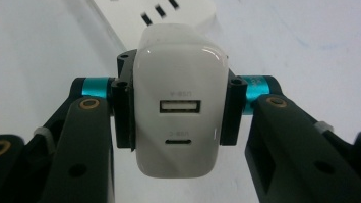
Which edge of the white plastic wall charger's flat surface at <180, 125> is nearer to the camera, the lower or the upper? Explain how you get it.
Normal (right, down, forward): x=0.10, y=0.43, z=-0.90
Result: upper
